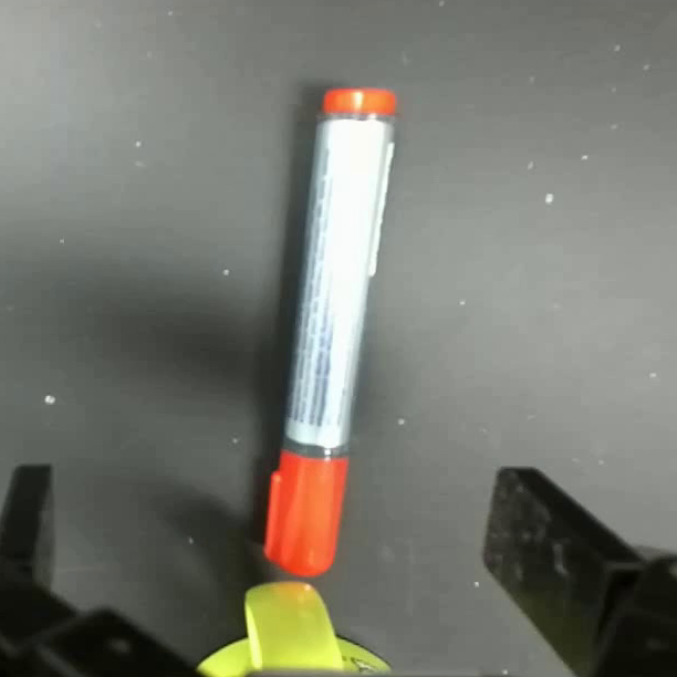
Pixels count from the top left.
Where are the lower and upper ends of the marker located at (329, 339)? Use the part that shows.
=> (300, 575) and (360, 89)
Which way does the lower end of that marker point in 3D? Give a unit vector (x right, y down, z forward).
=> [-0.11, 0.98, 0.17]
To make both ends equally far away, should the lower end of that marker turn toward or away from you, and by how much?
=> turn it toward me by 10 degrees
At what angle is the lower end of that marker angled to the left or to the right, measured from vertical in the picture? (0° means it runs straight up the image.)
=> left by 7 degrees
